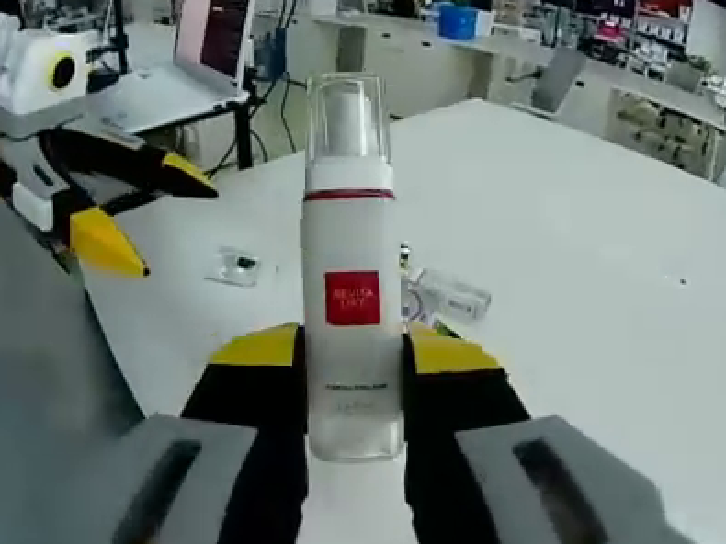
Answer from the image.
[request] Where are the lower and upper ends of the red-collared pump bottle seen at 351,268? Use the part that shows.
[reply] 355,460 and 348,74
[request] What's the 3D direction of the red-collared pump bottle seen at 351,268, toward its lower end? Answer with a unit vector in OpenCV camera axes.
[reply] x=0.02, y=1.00, z=-0.05
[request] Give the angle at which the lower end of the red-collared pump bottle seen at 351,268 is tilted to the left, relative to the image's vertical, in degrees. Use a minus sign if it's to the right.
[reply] -1
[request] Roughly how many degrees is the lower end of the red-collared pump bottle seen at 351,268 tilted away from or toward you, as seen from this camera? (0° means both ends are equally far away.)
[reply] 5 degrees toward me
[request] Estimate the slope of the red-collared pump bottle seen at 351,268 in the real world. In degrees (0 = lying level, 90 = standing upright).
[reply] 45 degrees
